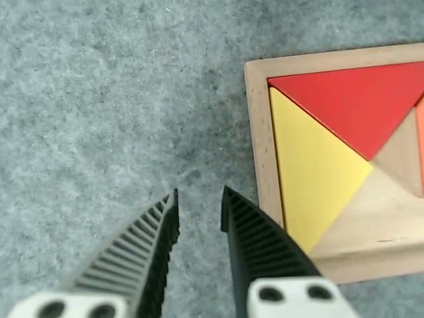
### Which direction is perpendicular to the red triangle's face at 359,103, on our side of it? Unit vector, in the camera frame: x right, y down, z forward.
x=0.03, y=-0.02, z=-1.00

